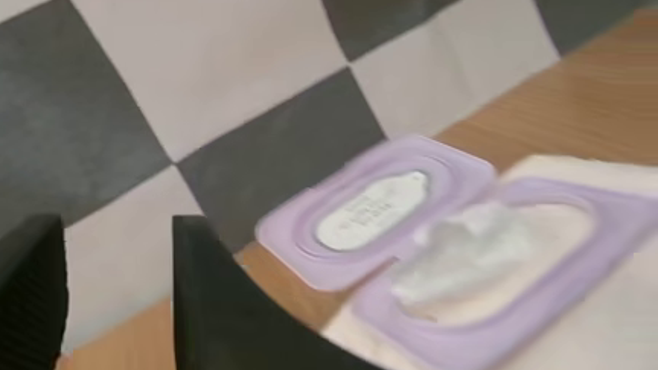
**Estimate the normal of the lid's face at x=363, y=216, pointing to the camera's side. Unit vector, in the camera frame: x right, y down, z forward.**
(-0.20, -0.79, -0.58)

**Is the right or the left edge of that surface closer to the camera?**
Right.

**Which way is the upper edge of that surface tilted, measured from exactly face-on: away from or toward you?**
Away.

